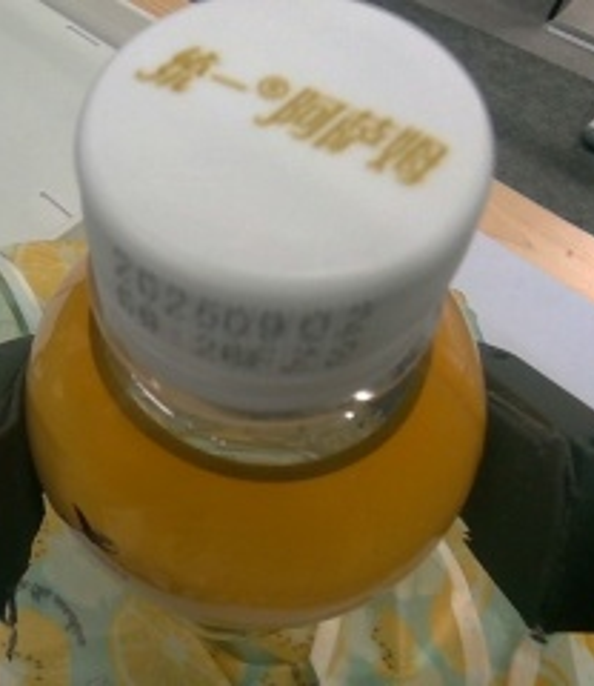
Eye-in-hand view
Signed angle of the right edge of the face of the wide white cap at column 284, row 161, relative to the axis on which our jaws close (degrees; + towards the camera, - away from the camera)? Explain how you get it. Normal (right, down, forward): x=0.13, y=-0.42, z=-0.90
Line between the fingertips: x=0.98, y=0.01, z=0.18
Result: 2
